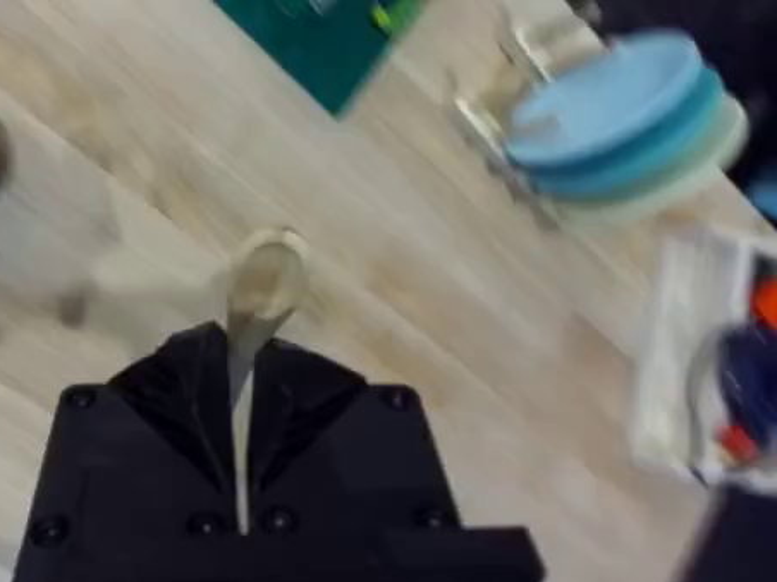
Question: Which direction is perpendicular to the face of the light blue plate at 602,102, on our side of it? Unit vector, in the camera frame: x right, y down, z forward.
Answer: [-0.47, -0.64, -0.61]

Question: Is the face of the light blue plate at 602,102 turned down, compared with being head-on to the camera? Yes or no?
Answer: No.

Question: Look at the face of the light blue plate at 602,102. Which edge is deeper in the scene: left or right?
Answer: Left.

